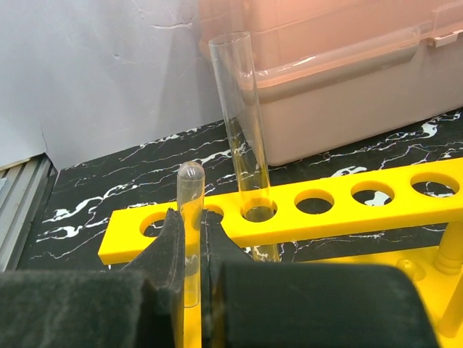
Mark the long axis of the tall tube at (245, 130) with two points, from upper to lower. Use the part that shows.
(229, 33) and (260, 222)
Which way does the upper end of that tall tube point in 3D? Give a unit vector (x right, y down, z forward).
x=-0.17, y=-0.82, z=-0.55
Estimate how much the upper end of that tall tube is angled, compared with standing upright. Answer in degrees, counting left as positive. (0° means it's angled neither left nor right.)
0
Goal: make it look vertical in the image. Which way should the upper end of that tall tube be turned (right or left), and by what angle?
Turn it 9° right.
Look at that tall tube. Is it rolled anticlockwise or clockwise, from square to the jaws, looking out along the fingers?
Anticlockwise.
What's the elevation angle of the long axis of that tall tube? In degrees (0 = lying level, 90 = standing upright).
88°.
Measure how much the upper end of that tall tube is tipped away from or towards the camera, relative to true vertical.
2° away from the camera.
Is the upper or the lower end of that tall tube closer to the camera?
The upper end.
